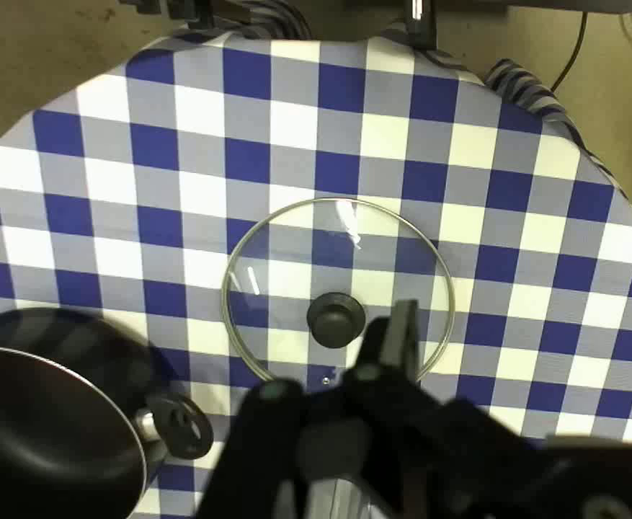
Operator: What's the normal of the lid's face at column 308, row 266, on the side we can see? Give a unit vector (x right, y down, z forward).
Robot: [-0.21, 0.34, -0.92]
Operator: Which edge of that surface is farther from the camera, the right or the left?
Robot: Left
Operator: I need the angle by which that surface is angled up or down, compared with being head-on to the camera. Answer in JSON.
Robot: {"direction": "down", "degrees": 21}
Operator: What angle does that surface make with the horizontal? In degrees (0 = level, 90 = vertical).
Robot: 1 degree
